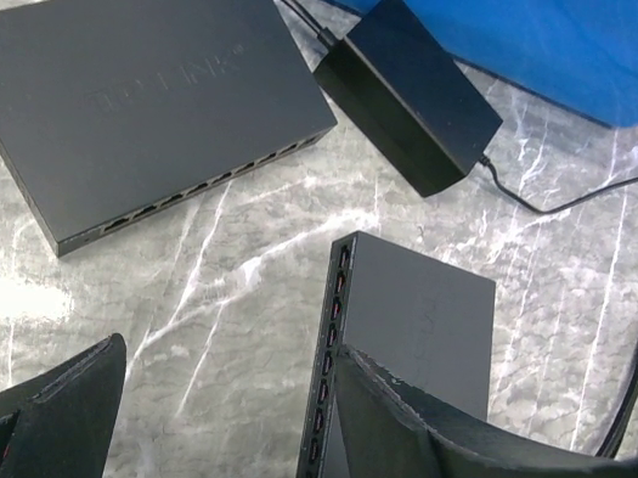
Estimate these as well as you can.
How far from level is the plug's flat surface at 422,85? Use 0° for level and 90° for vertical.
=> 1°
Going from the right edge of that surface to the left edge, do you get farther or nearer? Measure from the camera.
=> Nearer
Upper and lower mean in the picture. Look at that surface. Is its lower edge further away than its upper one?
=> No
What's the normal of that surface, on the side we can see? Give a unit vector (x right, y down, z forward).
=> [0.50, -0.26, -0.83]
